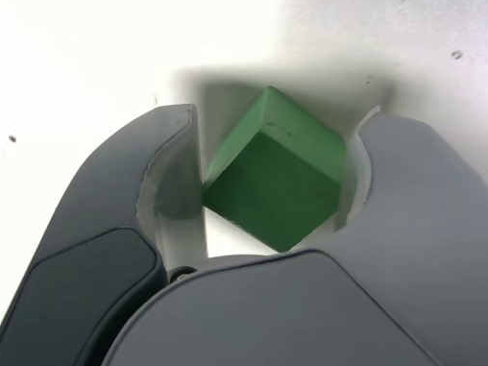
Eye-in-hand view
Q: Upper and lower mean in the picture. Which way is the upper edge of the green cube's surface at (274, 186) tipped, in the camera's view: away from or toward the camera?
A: Toward.
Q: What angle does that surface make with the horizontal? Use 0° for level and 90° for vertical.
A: 9°.
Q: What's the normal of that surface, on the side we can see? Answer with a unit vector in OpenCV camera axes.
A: [-0.11, 0.46, -0.88]
